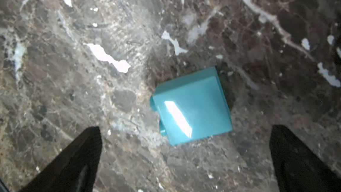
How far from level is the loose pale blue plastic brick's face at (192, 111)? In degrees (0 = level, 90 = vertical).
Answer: 2°.
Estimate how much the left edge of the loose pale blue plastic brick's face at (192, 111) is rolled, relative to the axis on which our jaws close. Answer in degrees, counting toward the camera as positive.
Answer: -6
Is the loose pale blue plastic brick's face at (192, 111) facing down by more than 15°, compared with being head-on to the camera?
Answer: Yes.
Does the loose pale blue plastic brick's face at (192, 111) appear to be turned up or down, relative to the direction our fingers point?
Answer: Up.
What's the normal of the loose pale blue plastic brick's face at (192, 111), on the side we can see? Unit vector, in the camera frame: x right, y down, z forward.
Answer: x=-0.16, y=0.46, z=-0.87
